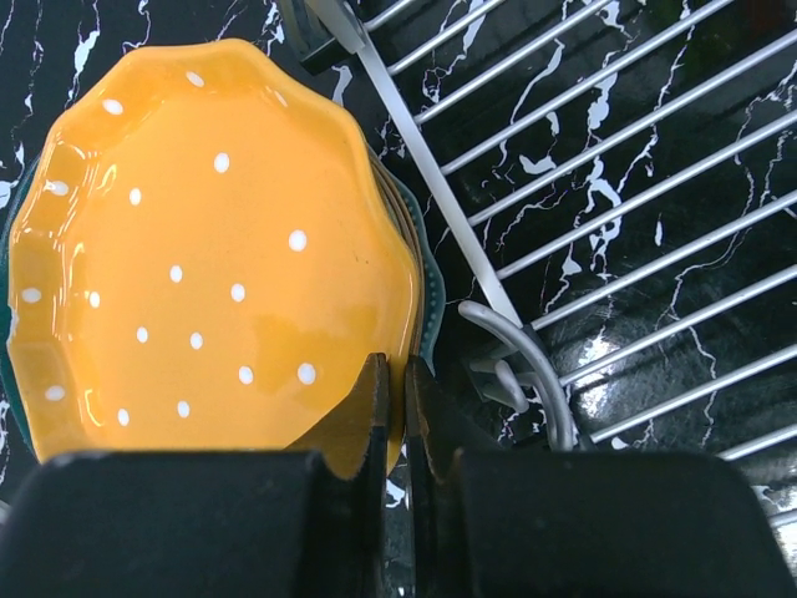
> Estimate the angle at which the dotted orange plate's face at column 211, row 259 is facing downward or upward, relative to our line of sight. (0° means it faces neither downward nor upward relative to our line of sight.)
2° down.
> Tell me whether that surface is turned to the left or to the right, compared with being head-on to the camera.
Left.
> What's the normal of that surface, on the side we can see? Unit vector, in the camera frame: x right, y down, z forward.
x=-0.39, y=0.08, z=-0.92
